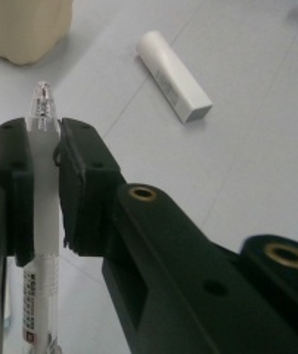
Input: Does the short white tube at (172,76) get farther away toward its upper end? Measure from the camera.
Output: Yes
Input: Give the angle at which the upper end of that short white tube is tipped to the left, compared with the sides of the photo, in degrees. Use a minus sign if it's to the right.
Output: 36
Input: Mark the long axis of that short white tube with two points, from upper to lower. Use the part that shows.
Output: (142,35) and (201,118)
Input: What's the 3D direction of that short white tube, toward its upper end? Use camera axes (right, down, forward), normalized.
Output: x=-0.43, y=-0.84, z=0.32
